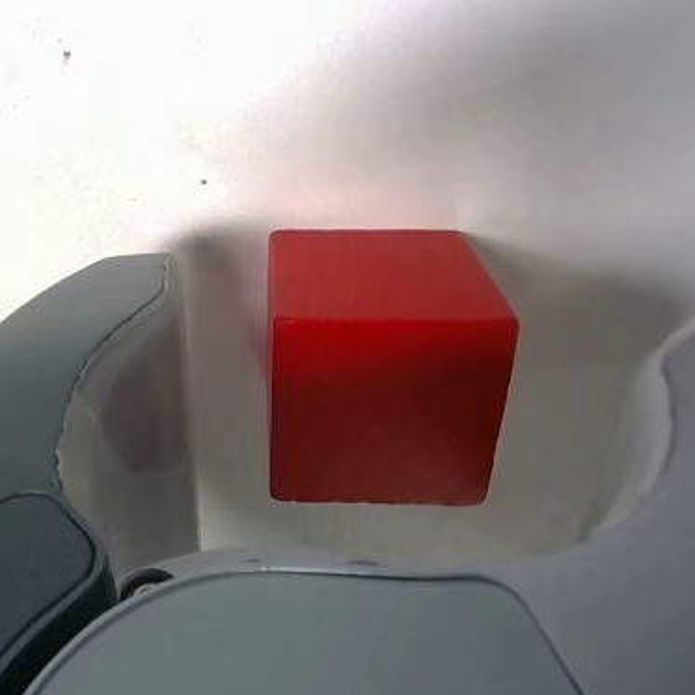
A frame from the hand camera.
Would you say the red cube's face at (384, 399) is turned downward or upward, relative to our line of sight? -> down
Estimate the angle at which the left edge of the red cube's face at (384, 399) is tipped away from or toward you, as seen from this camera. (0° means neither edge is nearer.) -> toward by 10°
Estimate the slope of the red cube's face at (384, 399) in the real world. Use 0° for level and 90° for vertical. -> 4°
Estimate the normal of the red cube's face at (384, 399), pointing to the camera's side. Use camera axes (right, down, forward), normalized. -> (0.12, 0.45, -0.89)
